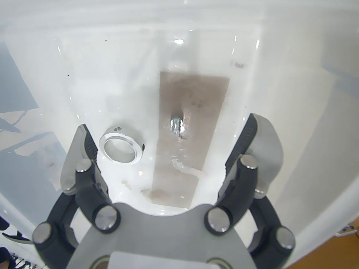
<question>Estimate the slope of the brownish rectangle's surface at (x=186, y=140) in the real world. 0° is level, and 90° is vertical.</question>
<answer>0°</answer>
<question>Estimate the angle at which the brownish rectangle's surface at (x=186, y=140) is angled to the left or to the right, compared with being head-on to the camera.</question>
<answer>4° right</answer>
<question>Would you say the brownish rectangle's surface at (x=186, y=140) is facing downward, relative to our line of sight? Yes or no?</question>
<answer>yes</answer>
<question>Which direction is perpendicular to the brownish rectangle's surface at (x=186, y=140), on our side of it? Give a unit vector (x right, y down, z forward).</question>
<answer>(0.02, 0.62, -0.79)</answer>
